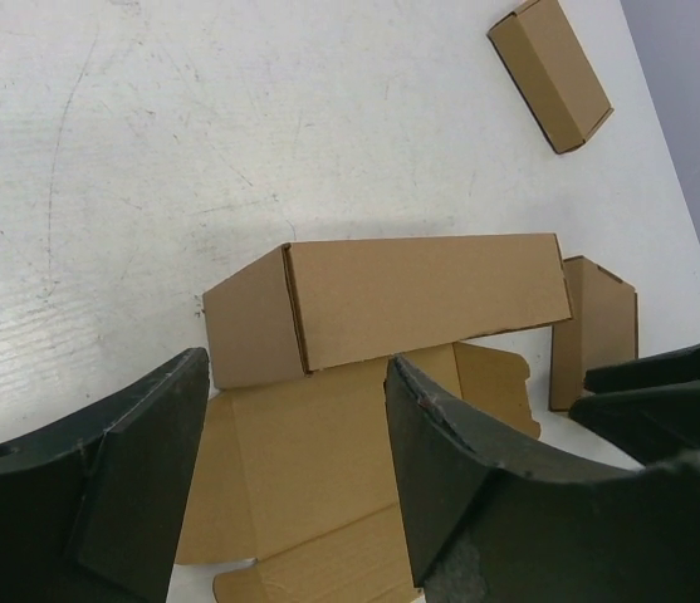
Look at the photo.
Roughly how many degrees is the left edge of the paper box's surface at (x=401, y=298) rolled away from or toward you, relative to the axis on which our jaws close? Toward me by 32 degrees
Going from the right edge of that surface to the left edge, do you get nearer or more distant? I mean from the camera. Nearer
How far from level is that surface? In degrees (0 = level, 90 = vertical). 0 degrees
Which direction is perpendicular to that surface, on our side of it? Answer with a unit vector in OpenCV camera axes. (0.58, -0.17, -0.80)
